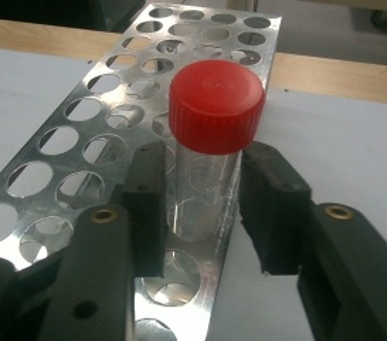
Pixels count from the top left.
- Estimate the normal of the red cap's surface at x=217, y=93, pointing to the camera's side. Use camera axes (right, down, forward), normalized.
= x=0.03, y=-0.55, z=-0.83
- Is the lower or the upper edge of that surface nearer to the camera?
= the lower edge
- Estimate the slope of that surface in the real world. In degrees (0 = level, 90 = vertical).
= 7 degrees
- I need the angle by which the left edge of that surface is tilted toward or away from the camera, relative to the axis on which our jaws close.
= 0 degrees
